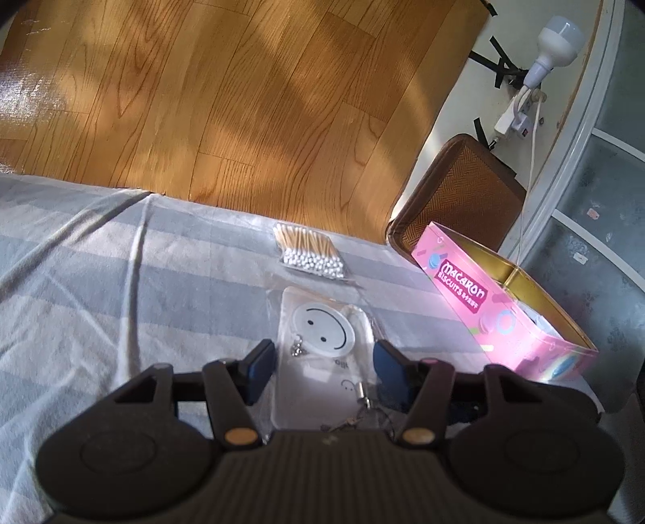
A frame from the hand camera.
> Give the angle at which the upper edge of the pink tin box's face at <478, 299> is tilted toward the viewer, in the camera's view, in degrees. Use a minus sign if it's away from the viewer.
-14
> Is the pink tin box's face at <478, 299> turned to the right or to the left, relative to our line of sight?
Left
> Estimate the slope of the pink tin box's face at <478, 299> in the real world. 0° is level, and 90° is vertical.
89 deg
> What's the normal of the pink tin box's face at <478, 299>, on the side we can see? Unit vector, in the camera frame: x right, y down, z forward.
x=-0.91, y=-0.25, z=-0.33
